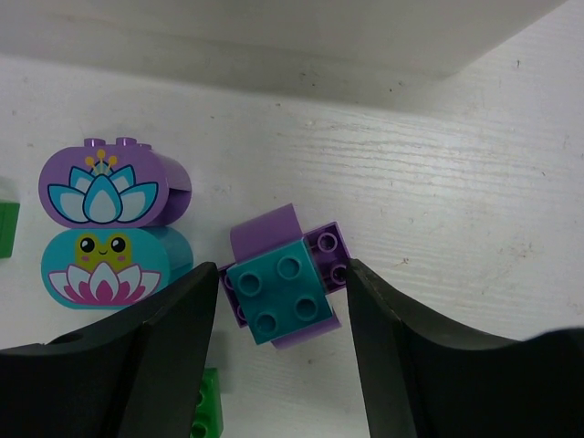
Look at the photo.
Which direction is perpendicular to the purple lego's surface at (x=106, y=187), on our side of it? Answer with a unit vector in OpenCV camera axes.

(-0.06, 0.02, -1.00)

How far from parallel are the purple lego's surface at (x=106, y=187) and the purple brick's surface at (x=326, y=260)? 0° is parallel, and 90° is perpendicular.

2°

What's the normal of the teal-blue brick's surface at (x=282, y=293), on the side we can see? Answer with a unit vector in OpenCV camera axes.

(-0.06, 0.00, -1.00)

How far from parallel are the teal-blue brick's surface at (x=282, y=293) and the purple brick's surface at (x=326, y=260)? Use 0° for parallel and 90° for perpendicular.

1°

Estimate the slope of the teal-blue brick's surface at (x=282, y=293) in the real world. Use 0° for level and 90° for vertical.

1°

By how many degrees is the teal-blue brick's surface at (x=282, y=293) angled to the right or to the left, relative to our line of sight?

left by 5°

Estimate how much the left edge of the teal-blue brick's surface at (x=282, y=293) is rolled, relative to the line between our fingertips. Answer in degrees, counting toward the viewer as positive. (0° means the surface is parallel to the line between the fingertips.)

-3

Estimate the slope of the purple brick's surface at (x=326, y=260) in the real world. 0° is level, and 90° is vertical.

2°

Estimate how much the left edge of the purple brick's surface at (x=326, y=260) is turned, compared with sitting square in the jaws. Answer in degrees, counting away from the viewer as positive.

4

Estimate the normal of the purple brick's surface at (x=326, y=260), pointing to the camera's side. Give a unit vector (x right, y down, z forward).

(-0.08, -0.01, -1.00)

